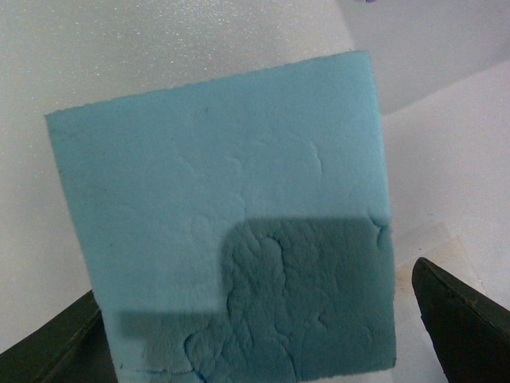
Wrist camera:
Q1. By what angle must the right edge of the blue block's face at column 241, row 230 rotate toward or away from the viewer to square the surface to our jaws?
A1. Turn it 1 degree toward the viewer

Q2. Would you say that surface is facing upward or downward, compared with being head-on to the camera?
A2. Down

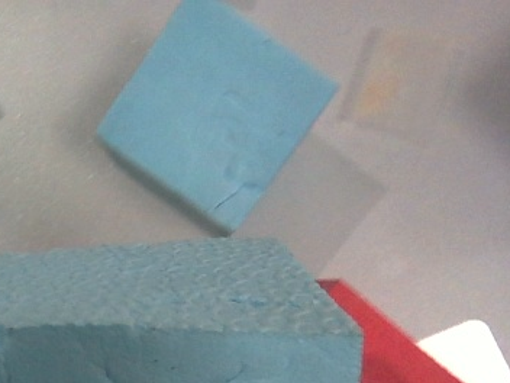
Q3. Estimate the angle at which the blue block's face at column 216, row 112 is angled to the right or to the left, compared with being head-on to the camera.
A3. 2 degrees right

